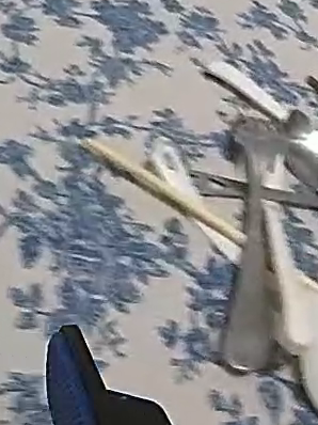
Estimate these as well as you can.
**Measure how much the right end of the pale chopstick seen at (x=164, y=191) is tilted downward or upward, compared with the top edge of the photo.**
Down by 33 degrees

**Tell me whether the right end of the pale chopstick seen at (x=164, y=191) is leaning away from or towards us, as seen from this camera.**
Towards

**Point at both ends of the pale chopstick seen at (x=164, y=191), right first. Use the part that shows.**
(x=243, y=242) and (x=85, y=142)

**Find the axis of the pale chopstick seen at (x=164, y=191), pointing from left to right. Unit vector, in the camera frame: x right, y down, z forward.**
x=0.82, y=0.52, z=-0.24

